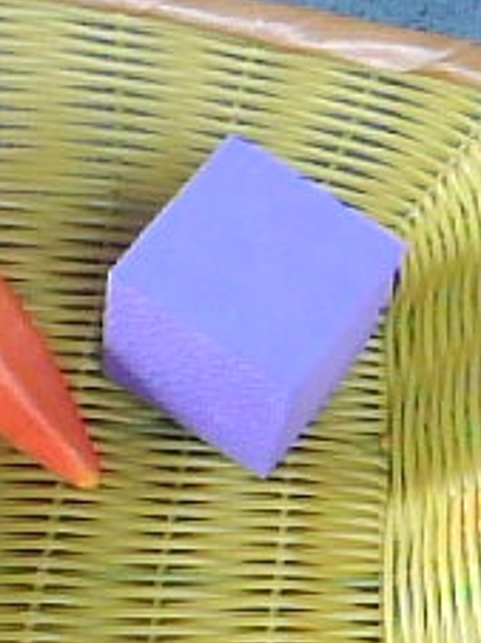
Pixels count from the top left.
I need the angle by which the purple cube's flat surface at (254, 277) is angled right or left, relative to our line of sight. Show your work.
Normal (right, down, forward): (0.13, -0.48, -0.87)
Result: 9 degrees right
